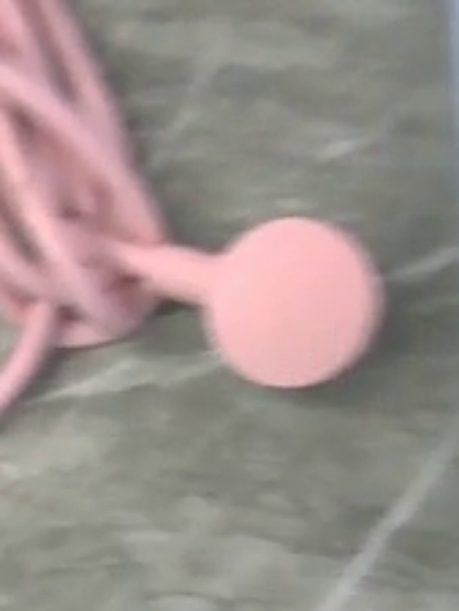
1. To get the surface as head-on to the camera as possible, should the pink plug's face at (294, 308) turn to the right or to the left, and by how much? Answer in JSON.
{"turn": "right", "degrees": 3}
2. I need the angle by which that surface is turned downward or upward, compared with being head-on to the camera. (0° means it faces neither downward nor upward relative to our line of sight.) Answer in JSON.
{"direction": "up", "degrees": 1}
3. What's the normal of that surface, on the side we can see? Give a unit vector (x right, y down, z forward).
(-0.10, -0.03, -0.99)
